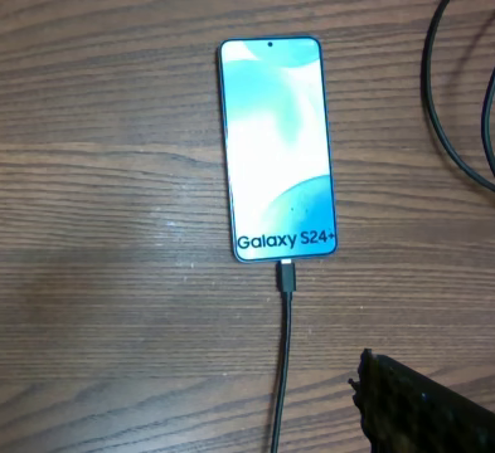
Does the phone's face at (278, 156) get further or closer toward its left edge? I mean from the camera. Closer
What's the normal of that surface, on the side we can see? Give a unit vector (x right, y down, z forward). (0.25, -0.03, -0.97)
